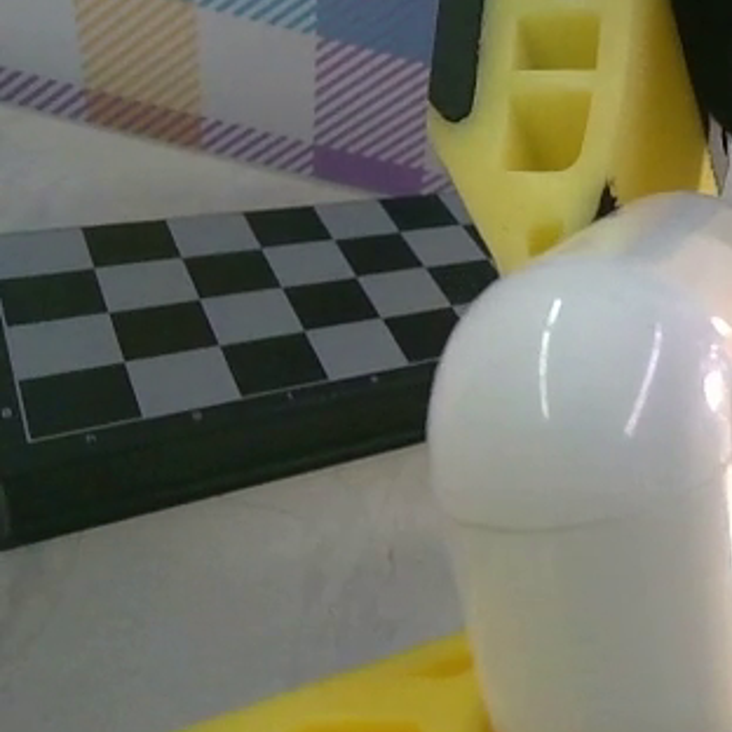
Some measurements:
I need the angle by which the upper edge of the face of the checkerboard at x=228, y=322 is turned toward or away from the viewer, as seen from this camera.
Away by 53°
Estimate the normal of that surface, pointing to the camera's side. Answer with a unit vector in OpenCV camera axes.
x=0.03, y=-0.77, z=-0.64
